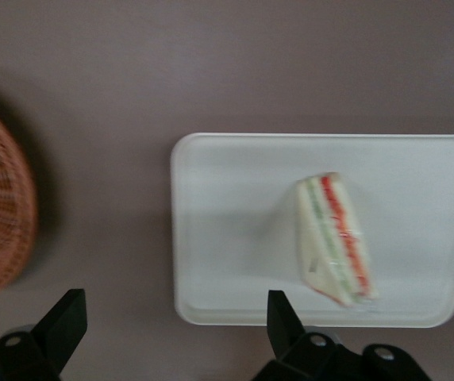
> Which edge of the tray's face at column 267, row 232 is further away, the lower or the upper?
lower
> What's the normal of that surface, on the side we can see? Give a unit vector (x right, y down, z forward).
(0.05, 0.28, -0.96)
